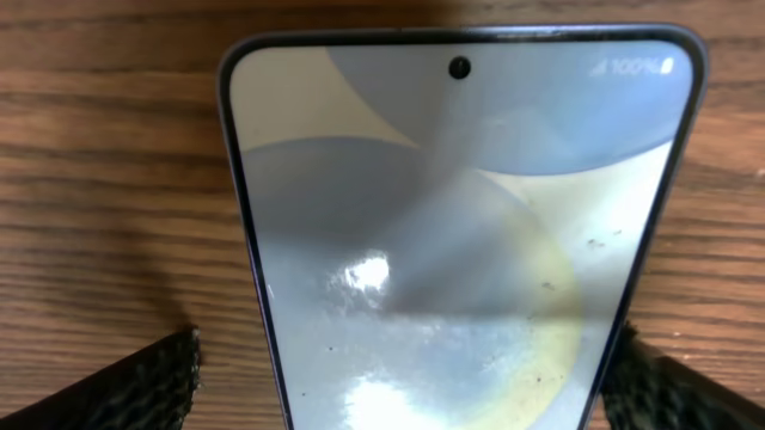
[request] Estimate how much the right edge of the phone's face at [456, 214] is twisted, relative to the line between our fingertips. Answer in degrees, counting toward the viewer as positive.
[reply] 1
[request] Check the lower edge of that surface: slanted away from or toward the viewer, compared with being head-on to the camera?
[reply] Away
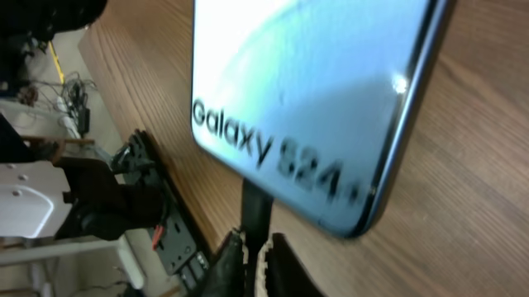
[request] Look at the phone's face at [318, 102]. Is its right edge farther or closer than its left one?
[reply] Closer
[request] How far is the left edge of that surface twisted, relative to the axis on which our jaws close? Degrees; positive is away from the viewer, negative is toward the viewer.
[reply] 44
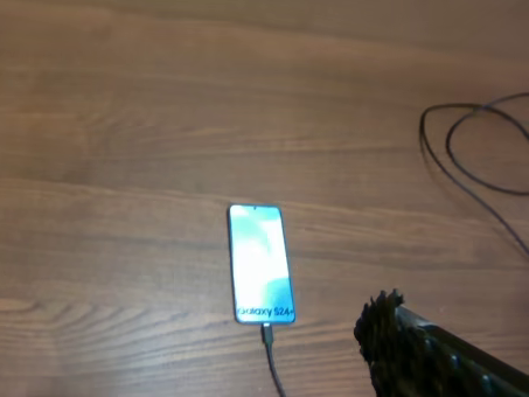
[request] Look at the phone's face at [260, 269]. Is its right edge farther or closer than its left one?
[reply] Farther
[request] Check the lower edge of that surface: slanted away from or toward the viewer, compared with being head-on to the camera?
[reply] Toward
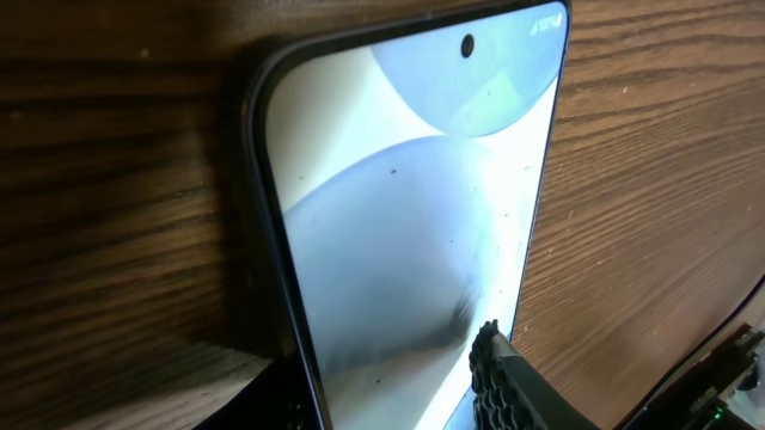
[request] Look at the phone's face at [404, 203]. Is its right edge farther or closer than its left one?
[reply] Farther
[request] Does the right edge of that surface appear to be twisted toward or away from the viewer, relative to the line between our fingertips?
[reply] Away
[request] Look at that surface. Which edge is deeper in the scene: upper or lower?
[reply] Lower
